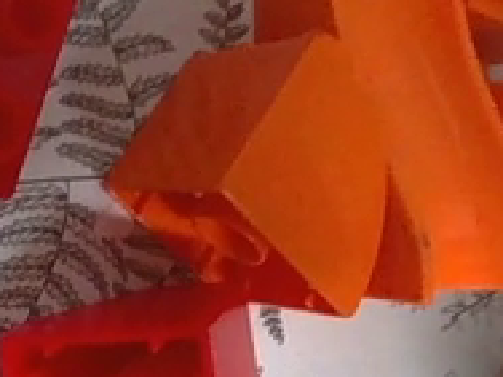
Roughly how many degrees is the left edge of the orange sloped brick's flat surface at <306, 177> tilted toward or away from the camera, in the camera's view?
41° toward.

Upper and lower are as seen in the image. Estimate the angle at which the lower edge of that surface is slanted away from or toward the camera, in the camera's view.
1° toward.

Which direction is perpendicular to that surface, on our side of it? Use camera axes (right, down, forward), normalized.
(0.62, 0.00, -0.78)

